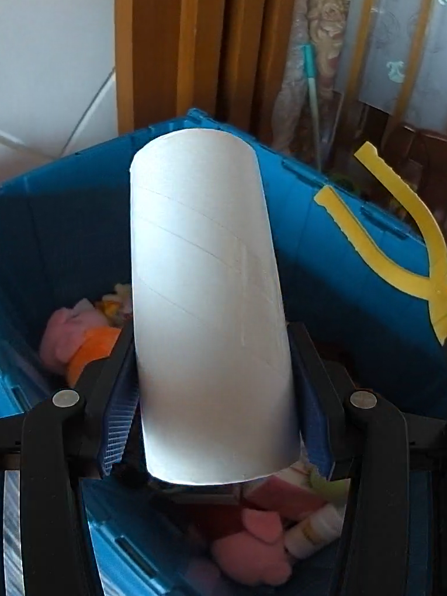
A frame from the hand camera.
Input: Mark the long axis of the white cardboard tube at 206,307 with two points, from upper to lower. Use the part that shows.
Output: 186,129 and 230,483
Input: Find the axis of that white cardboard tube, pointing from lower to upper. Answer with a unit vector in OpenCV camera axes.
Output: [-0.13, -0.97, 0.20]
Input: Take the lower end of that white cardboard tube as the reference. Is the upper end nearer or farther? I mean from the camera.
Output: Farther
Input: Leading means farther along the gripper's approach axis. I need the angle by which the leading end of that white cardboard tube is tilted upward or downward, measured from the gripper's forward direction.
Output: Up by 53 deg
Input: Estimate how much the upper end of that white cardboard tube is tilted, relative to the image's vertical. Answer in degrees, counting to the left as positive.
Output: 7
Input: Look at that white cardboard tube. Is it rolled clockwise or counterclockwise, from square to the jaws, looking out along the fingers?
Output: CCW
